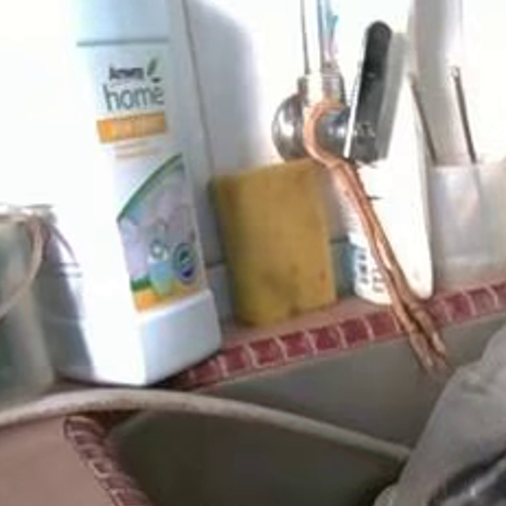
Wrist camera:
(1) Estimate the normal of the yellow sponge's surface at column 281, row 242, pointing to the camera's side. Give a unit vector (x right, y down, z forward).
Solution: [0.38, 0.04, -0.92]
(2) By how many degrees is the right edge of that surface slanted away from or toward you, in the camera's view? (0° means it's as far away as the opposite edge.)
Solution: away from me by 24 deg
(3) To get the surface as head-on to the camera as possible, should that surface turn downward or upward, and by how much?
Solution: turn it upward by 2 deg
